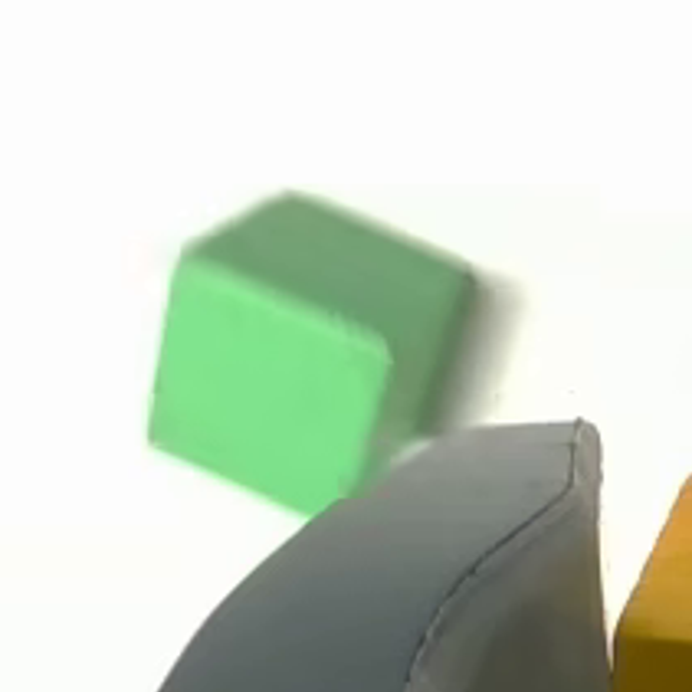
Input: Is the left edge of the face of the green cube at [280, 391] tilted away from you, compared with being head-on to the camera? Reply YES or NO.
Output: YES
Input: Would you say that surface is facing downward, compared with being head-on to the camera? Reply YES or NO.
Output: YES
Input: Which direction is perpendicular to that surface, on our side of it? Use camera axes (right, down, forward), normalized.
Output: x=-0.40, y=0.35, z=-0.85
